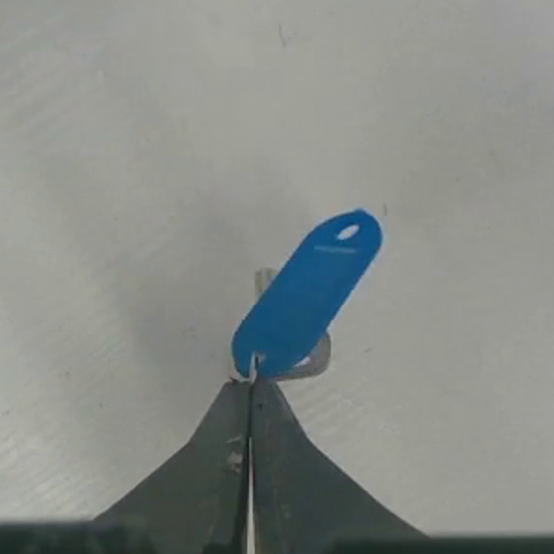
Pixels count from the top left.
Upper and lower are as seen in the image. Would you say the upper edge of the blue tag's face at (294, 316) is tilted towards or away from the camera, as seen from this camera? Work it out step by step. Normal (right, down, forward): (-0.31, -0.55, -0.78)
Result: Away from the camera
